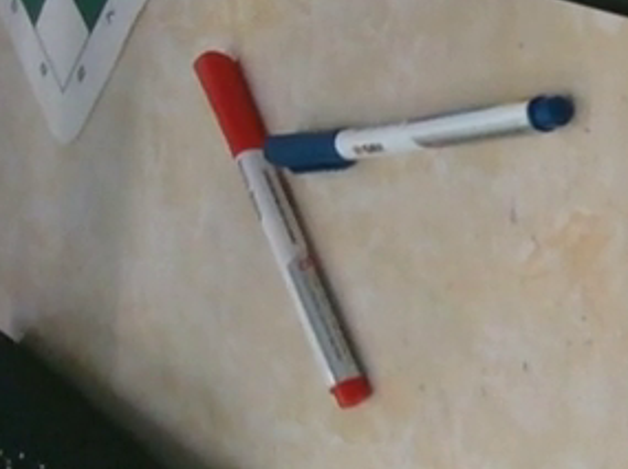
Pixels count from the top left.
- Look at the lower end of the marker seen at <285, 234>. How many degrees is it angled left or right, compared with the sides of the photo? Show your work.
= Ends: lower <356, 405>; upper <208, 51>
Result: 23 deg right
